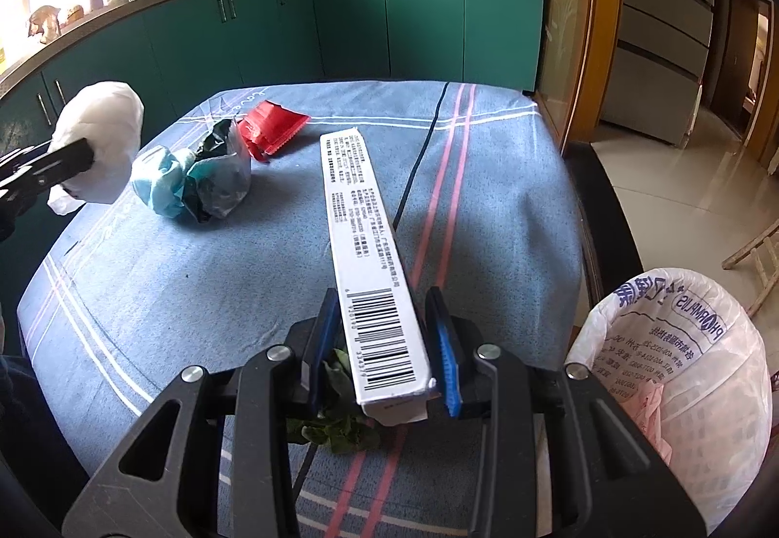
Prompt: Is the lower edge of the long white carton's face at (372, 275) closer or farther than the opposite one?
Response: Closer

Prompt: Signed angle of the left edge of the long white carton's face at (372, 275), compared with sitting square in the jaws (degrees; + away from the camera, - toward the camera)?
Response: 1

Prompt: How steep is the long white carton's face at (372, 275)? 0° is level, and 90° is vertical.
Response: 5°

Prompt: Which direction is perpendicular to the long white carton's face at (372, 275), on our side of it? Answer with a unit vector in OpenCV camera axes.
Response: (0.00, -0.52, -0.85)

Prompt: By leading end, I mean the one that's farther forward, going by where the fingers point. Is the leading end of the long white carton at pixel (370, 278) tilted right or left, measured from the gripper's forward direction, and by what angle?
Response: 14° left

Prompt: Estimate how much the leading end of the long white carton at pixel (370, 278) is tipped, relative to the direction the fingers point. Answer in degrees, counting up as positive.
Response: 34

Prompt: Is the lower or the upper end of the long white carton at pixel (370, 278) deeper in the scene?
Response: The upper end

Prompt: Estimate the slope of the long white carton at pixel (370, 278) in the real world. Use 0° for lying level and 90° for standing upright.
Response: 5°

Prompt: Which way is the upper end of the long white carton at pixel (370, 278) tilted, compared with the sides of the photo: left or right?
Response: Left

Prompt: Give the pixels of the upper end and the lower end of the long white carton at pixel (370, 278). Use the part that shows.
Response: (342, 129) and (403, 424)

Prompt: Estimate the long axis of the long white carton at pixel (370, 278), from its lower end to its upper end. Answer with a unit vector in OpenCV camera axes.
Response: (-0.21, -0.83, 0.51)

